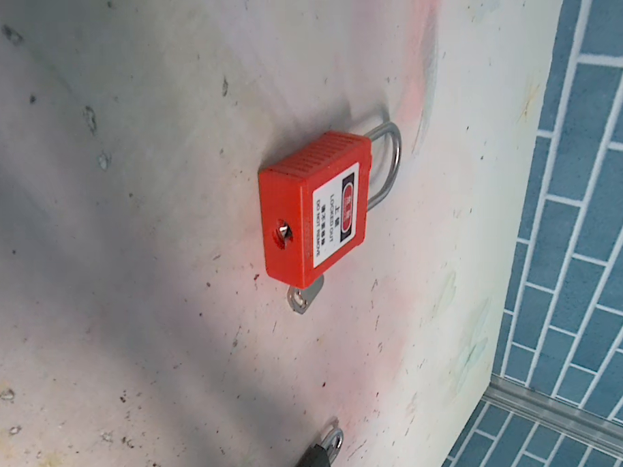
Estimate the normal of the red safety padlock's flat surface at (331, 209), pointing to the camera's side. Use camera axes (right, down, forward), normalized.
x=0.80, y=0.23, z=-0.55
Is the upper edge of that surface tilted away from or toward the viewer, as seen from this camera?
Toward the viewer.
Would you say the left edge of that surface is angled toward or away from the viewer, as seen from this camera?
Toward the viewer.
